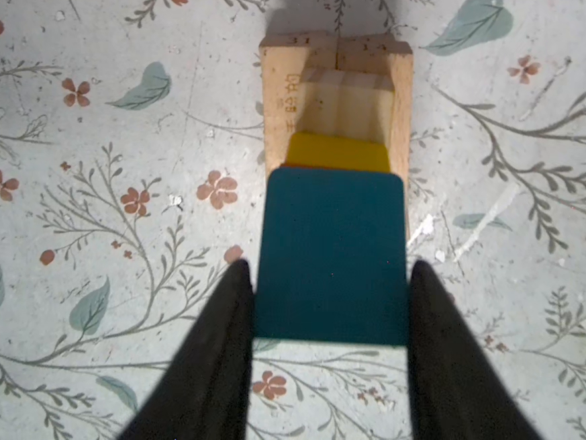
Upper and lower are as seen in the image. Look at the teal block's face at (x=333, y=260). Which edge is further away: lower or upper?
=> Upper
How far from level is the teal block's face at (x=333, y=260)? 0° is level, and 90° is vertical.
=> 50 degrees
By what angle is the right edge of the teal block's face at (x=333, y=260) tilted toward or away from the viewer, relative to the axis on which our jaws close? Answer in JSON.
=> {"direction": "none", "degrees": 0}
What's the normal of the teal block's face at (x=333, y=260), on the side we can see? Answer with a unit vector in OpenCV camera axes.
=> x=-0.06, y=-0.26, z=-0.96
